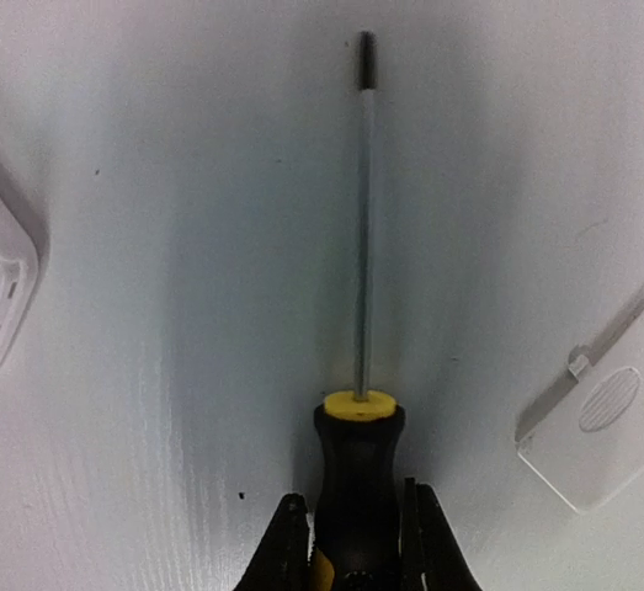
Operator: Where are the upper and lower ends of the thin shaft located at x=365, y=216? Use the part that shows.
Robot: x=368, y=32 and x=361, y=400
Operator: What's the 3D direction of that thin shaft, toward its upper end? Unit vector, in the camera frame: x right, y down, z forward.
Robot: [0.00, -0.98, -0.17]
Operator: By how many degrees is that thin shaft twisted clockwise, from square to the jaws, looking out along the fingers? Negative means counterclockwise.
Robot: 2
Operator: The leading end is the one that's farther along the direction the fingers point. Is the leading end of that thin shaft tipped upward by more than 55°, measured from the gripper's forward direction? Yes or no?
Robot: yes
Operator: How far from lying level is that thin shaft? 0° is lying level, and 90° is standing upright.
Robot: 0°
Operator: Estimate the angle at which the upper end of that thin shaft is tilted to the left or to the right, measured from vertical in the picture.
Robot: 1° right
